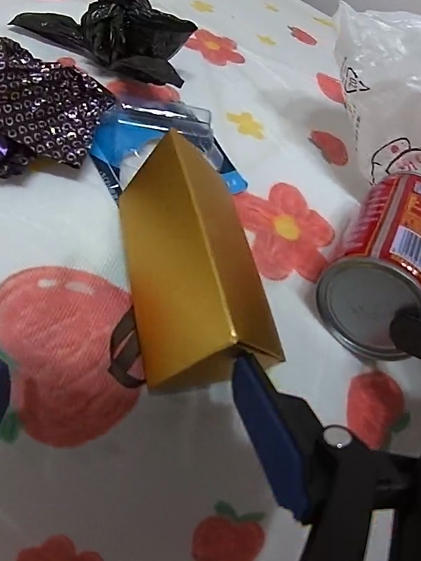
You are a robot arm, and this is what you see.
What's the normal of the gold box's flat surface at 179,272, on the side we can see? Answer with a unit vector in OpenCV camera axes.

(-0.70, -0.17, -0.69)

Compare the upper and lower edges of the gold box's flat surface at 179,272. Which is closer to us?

lower

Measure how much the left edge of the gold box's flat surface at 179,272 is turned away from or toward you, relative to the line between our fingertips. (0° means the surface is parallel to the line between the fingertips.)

58° away

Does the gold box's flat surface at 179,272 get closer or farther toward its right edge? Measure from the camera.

closer

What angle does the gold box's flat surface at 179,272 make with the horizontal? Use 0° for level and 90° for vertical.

65°

